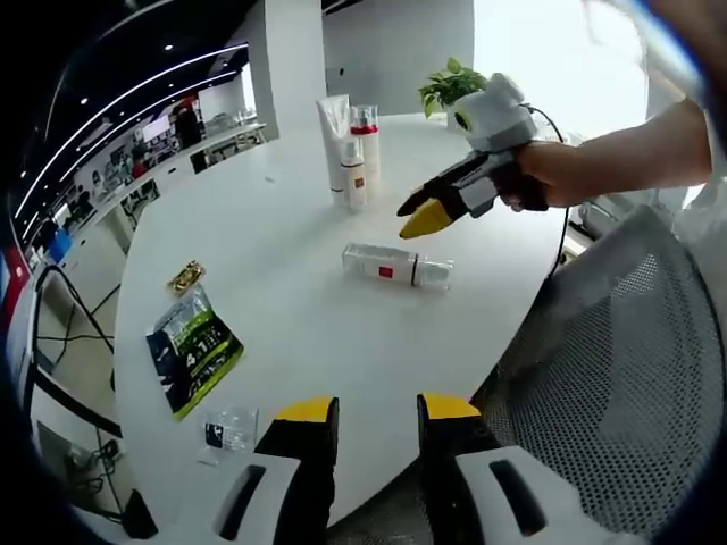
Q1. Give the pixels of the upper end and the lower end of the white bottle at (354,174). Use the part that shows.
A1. (350,137) and (358,211)

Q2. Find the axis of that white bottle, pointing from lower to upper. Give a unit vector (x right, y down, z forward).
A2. [-0.09, -0.76, -0.64]

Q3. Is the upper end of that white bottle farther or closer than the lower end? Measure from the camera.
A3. Closer

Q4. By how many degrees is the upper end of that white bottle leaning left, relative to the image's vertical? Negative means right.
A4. 6

